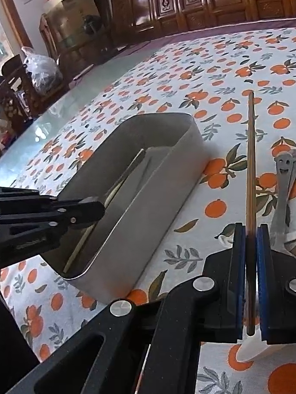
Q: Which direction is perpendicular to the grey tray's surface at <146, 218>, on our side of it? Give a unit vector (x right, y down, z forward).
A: [0.69, 0.18, -0.71]
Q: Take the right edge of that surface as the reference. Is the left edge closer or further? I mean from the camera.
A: closer
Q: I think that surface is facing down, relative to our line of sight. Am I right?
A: yes
